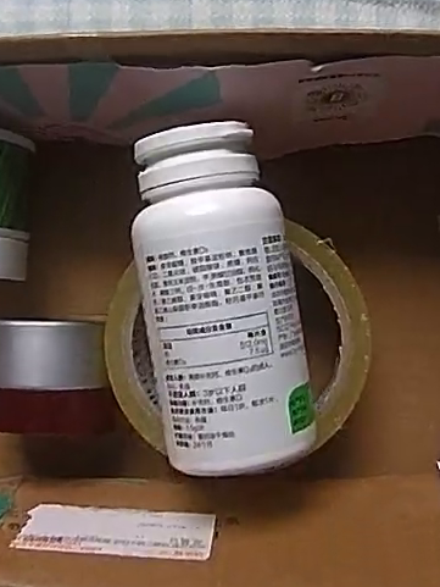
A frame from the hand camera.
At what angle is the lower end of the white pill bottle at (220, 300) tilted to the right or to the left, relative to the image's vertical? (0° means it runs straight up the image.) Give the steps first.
Ends: lower (249, 474); upper (188, 125)
Result: right by 10°
